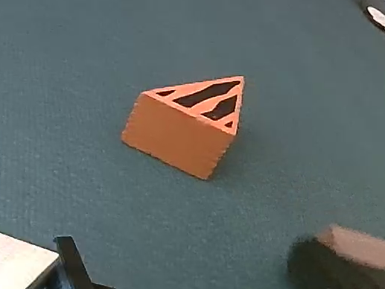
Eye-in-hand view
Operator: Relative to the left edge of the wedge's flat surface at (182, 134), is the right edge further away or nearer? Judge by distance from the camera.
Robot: nearer
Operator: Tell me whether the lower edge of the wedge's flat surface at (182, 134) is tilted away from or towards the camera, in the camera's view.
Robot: away from the camera
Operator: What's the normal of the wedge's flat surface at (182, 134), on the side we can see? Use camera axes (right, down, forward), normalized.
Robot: x=-0.18, y=0.65, z=-0.74
